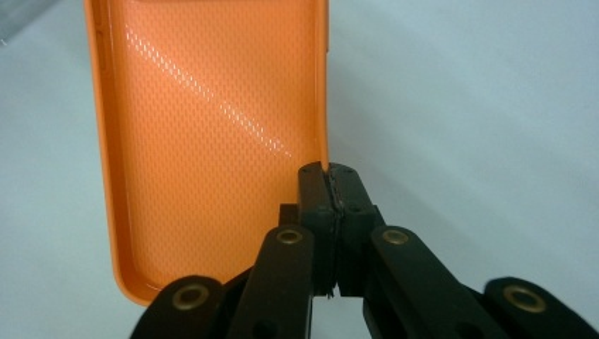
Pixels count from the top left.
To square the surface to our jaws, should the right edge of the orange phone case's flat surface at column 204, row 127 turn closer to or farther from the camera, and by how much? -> turn it closer to the camera by 1 deg
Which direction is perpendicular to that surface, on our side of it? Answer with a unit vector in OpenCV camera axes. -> [0.02, 0.17, -0.99]
